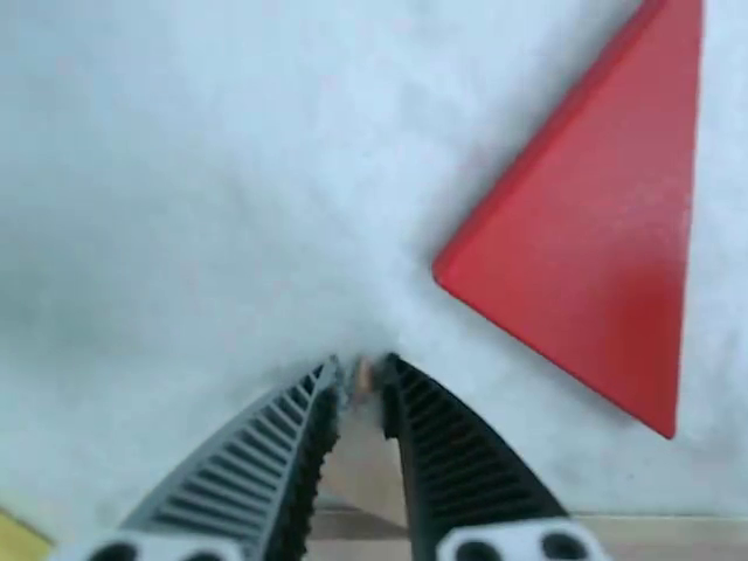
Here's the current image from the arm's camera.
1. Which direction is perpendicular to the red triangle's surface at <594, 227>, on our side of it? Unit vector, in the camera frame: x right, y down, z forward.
x=0.01, y=0.37, z=-0.93
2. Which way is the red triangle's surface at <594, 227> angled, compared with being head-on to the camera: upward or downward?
Downward
